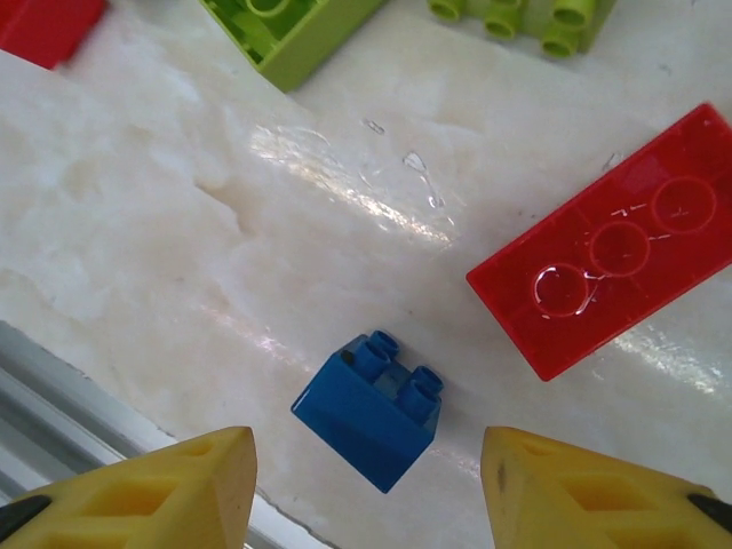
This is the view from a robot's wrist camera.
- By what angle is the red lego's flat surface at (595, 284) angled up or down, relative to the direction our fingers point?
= Up by 29 degrees.
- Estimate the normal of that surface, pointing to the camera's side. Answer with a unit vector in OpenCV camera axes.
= [-0.30, -0.07, -0.95]
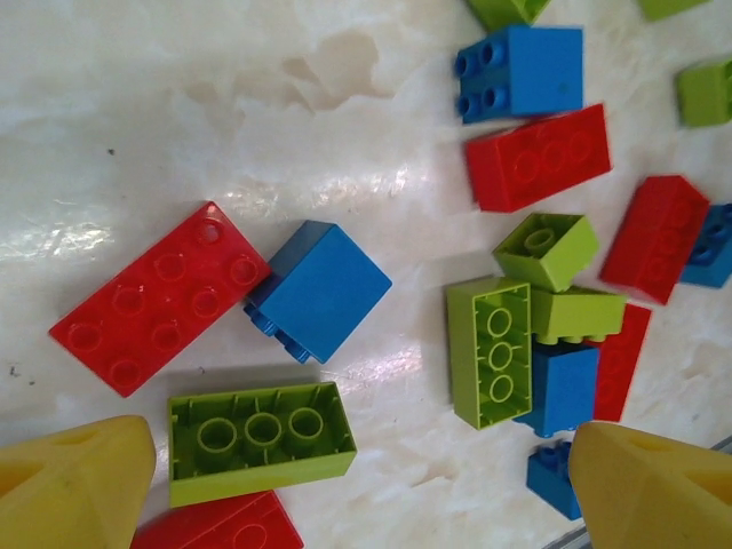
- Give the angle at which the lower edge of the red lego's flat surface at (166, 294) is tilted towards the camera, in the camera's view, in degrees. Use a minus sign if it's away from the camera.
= -6
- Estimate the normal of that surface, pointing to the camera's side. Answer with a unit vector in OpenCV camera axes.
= [0.39, 0.06, -0.92]
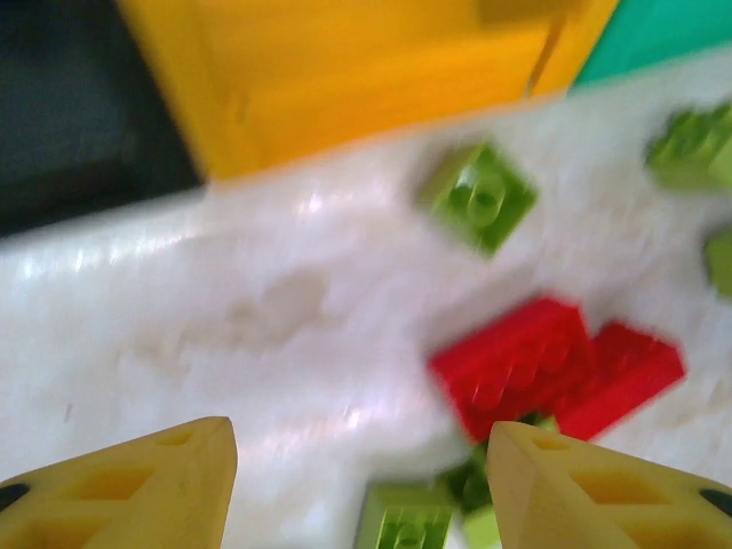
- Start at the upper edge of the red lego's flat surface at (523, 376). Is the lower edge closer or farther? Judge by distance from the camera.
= Farther.
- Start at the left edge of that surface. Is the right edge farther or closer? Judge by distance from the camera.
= Farther.
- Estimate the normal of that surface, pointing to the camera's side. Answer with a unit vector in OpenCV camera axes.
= [0.26, 0.20, -0.95]
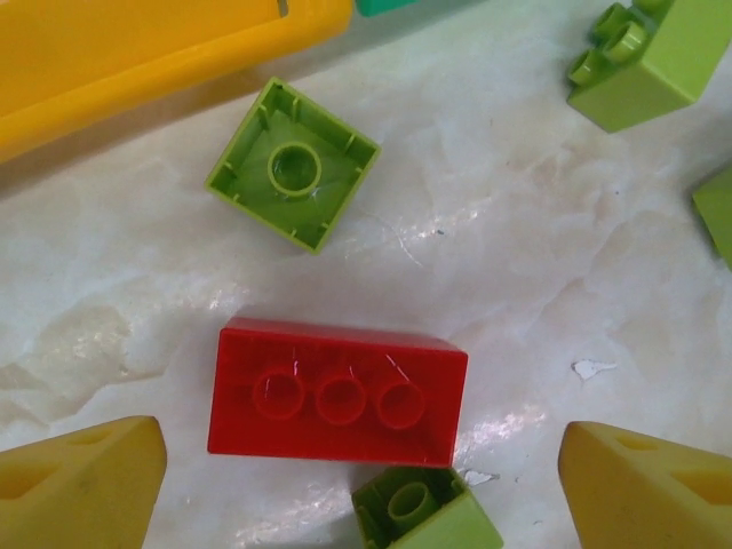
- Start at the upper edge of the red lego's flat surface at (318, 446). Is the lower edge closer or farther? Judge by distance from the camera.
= Farther.
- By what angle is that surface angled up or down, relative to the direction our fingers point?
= Up by 22 degrees.
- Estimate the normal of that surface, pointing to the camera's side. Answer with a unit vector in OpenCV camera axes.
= [0.17, 0.07, -0.98]
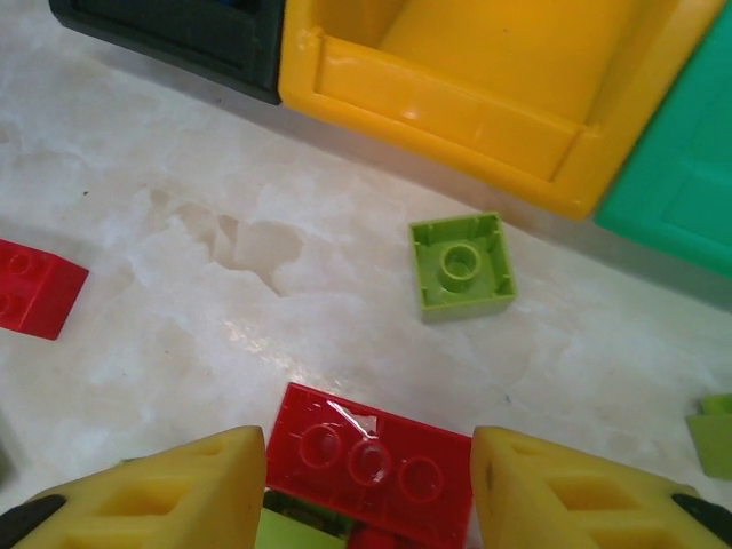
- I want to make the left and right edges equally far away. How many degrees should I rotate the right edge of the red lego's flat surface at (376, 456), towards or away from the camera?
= Turn it away from the camera by 4 degrees.
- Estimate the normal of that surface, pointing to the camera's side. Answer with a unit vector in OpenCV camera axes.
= [-0.09, -0.31, -0.95]
